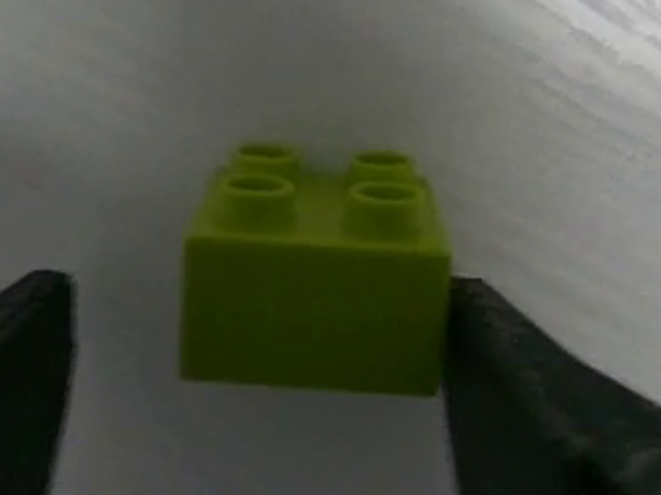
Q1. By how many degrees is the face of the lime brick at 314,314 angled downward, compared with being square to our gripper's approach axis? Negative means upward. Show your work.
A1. Normal (right, down, forward): [0.02, 0.37, -0.93]
Fingers: [-0.02, -0.81, 0.58]
Result: -33

